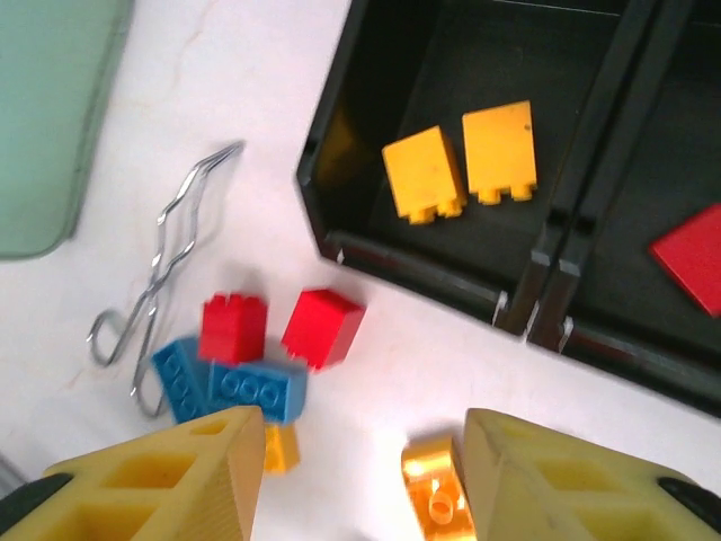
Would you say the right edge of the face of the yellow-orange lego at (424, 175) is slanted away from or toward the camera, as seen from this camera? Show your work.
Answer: Normal (right, down, forward): x=-0.41, y=0.01, z=-0.91
Result: Toward
